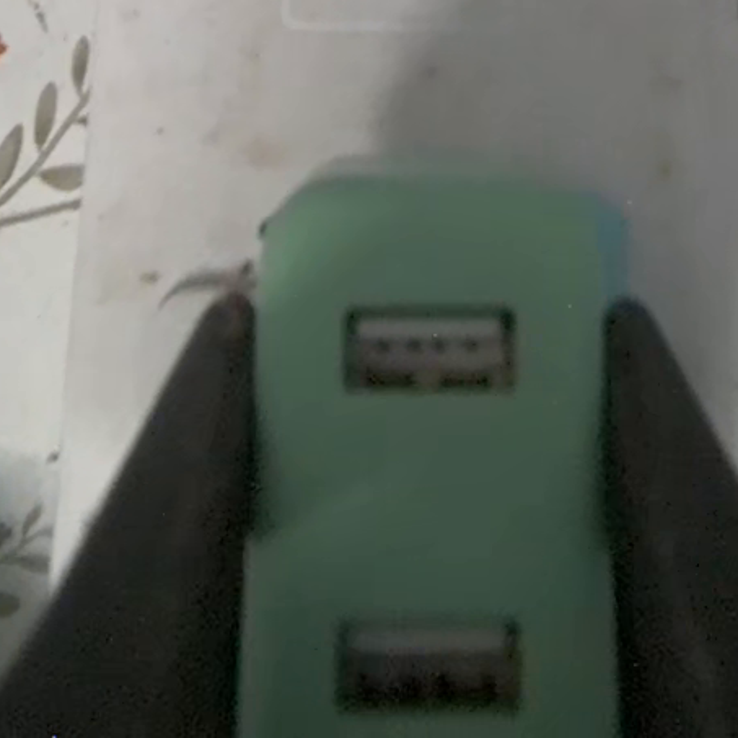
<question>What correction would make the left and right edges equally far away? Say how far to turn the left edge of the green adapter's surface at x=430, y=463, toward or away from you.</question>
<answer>turn it toward me by 3 deg</answer>
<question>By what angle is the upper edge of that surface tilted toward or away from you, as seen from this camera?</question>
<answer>toward by 16 deg</answer>
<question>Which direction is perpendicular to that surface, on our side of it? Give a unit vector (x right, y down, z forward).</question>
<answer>(-0.10, 0.21, -0.97)</answer>
